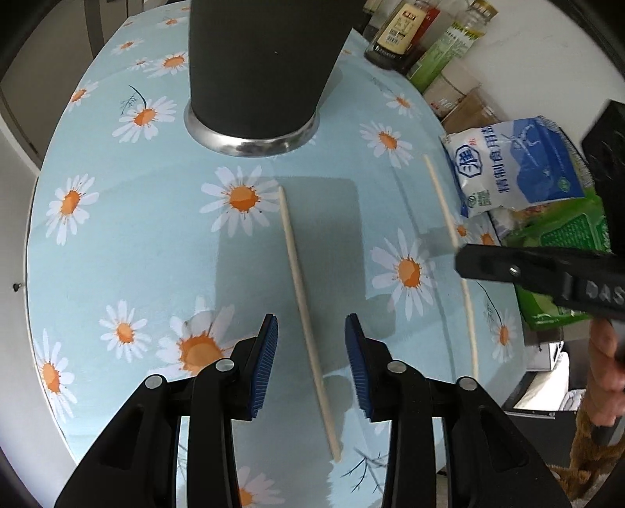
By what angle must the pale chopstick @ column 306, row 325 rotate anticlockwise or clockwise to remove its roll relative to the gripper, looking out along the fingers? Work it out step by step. Ends: upper column 280, row 186; lower column 338, row 461
Axis, lower to upper (right, down, forward): (-0.20, -0.95, 0.23)
Fingers: (0.00, -0.23, 0.97)
Result: turn it clockwise by 13°
